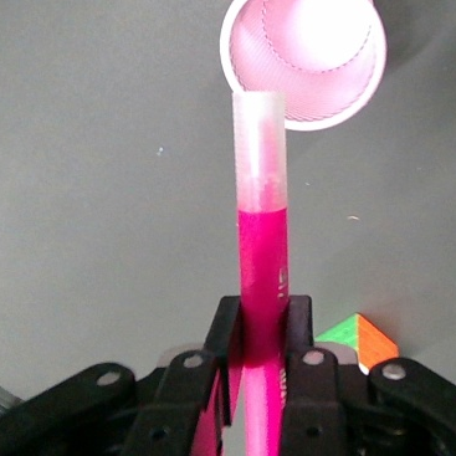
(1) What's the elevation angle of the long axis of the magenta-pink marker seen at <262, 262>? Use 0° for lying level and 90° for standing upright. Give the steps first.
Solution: Ends: upper <260, 92>; lower <265, 455>
Axis, lower to upper (right, down, forward): x=-0.03, y=-0.95, z=-0.30
Up: x=-0.24, y=0.58, z=-0.78
Result: 18 degrees
